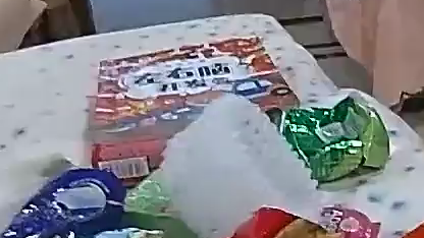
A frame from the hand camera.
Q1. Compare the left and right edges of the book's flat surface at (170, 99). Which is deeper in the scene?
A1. left

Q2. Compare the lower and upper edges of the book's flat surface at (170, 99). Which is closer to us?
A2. lower

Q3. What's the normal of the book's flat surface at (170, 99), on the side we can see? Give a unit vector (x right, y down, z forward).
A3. (-0.12, -0.89, -0.44)

